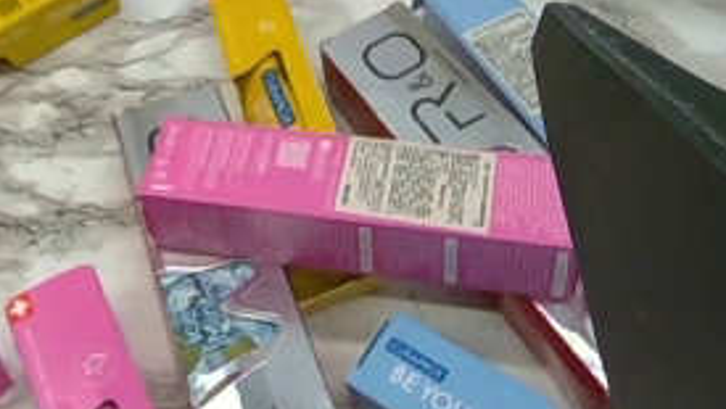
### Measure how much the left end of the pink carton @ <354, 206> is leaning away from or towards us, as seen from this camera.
8° away

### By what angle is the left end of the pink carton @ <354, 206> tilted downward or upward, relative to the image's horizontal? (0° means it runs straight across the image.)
9° up

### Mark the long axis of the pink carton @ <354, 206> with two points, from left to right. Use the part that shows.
<141, 171> and <577, 242>

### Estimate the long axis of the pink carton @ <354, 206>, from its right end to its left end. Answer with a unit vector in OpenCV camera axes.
(-0.98, -0.15, 0.13)

